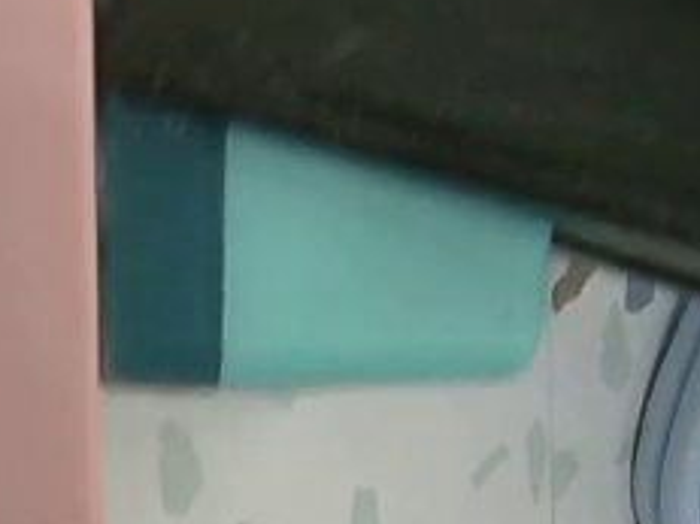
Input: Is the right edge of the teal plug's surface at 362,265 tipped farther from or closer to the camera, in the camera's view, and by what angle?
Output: farther from the camera by 20°
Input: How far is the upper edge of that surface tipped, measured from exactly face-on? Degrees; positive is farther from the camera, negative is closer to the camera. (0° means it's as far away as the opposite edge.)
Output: -3
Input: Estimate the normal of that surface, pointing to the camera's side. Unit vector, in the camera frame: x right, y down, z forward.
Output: [0.33, 0.05, -0.94]
